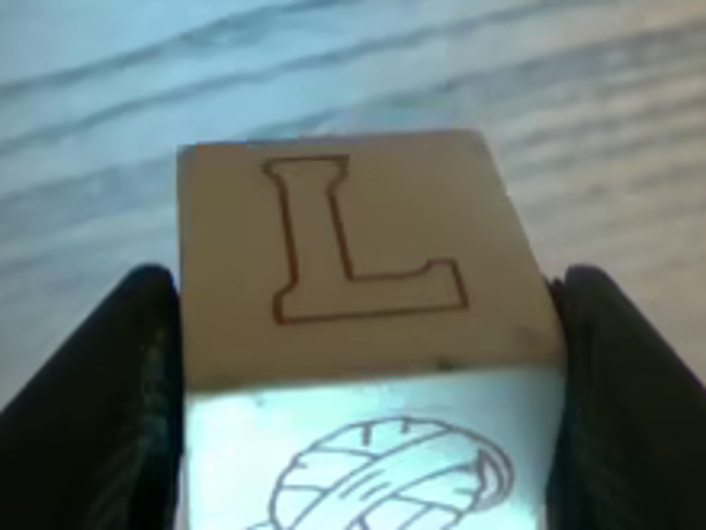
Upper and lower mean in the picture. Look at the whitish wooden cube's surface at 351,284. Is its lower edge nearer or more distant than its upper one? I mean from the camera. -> nearer
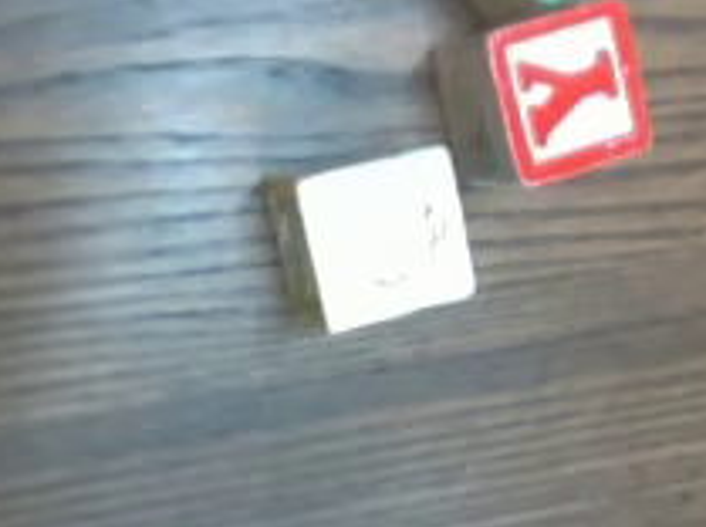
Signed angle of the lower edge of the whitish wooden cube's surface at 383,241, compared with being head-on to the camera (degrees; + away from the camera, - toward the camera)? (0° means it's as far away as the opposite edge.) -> 4
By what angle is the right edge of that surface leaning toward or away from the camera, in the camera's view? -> 16° away
